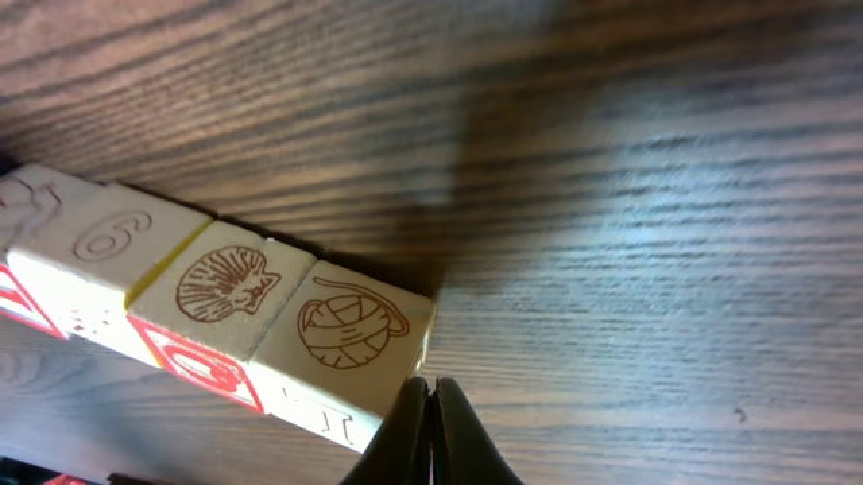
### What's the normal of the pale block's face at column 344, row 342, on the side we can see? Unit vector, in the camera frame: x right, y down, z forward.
[0.13, -0.62, -0.77]

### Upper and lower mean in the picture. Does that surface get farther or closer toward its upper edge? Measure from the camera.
Farther

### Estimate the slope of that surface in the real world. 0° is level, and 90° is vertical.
84 deg

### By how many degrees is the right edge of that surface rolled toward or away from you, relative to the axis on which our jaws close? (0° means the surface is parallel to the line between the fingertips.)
Away by 7 deg

